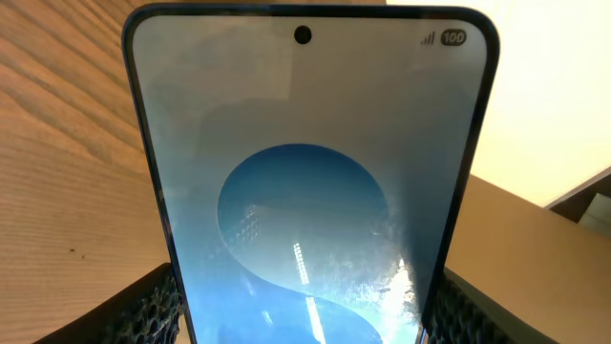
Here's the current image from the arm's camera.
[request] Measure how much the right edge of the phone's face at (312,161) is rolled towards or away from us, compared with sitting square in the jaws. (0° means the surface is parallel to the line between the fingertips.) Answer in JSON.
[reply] {"direction": "towards", "degrees": 2}
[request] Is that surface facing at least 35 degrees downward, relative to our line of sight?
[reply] no
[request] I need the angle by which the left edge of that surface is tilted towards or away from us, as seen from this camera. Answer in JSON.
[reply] {"direction": "away", "degrees": 2}
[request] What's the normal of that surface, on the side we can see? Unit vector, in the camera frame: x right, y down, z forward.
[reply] [-0.05, 0.39, -0.92]
